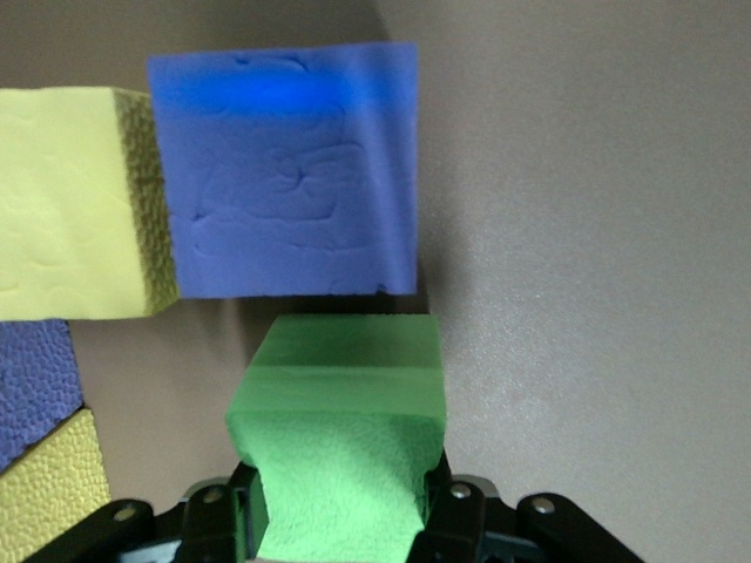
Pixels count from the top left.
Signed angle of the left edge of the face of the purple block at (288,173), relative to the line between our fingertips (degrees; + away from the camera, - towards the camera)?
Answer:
3
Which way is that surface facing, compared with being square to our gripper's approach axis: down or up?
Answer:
down
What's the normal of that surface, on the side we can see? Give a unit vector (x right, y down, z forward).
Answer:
(-0.05, 0.27, -0.96)
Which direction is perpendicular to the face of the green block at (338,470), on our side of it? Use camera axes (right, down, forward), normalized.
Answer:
(-0.06, 0.34, -0.94)
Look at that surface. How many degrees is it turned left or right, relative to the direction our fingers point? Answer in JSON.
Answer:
{"direction": "left", "degrees": 4}
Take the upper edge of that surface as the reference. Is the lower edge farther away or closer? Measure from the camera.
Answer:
farther away
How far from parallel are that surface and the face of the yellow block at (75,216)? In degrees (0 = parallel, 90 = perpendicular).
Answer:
4°
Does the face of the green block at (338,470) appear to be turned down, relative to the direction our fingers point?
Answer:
yes
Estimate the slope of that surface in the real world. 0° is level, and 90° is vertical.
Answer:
4°
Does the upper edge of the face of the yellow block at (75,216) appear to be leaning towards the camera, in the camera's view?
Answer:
yes
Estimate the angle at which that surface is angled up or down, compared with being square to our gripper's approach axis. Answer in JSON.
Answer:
{"direction": "down", "degrees": 9}
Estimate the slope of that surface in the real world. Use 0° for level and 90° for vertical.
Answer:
1°
